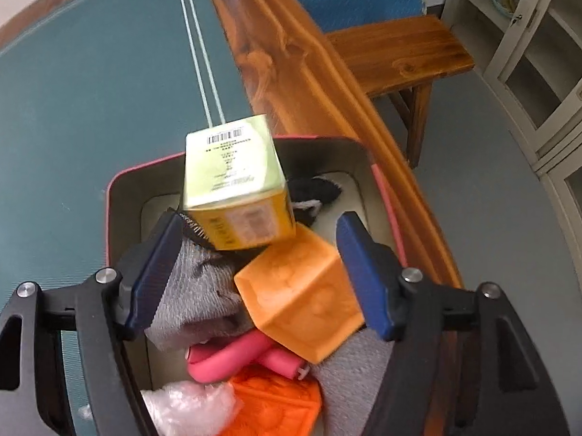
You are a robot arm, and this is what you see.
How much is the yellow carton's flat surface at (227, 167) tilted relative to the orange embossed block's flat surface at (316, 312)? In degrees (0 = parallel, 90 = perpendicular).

55°

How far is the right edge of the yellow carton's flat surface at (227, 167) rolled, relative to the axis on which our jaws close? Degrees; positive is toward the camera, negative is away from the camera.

13

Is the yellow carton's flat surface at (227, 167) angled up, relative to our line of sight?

Yes

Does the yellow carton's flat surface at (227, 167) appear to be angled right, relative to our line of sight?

No

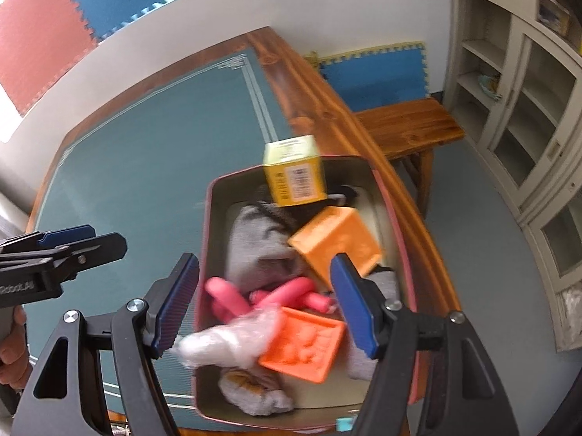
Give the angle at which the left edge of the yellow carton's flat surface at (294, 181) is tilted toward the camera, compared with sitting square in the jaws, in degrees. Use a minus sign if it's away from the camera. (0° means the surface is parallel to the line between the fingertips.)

-7

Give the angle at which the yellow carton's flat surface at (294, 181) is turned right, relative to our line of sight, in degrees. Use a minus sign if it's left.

0

